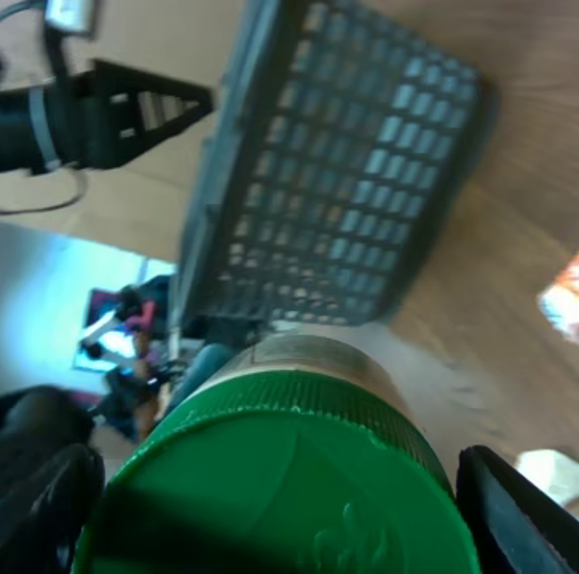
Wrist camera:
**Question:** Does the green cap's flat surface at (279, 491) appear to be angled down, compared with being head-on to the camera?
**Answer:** Yes.

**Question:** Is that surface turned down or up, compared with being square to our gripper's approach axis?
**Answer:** Up.

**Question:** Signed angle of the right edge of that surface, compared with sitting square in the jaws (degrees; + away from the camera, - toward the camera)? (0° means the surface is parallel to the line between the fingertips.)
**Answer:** -3

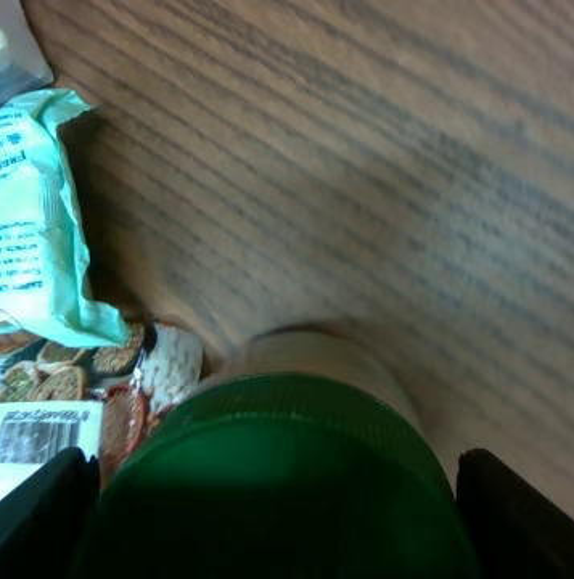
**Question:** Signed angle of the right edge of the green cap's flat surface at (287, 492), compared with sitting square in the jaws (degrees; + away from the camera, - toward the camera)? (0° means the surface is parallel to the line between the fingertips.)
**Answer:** -1

